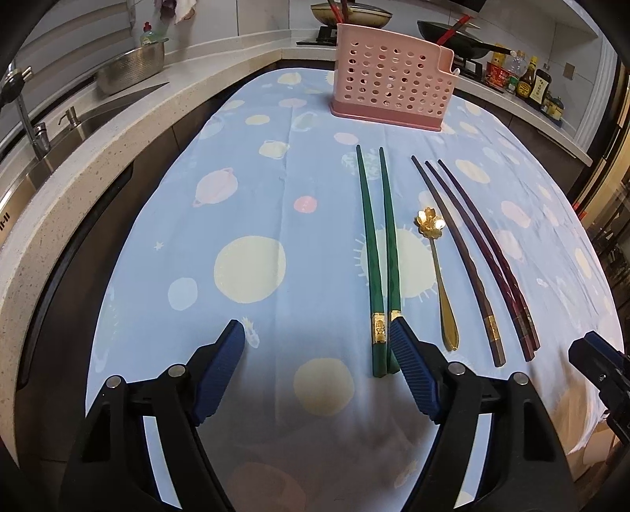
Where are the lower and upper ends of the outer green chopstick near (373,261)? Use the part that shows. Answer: (380,377) and (357,145)
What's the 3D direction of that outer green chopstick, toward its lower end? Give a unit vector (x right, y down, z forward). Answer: x=-0.05, y=0.82, z=-0.56
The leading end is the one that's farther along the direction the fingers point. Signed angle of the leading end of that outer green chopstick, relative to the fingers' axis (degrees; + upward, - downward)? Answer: 40
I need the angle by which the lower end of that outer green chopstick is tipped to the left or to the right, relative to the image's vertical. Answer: right by 6 degrees
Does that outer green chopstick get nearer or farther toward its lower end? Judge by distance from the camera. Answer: nearer
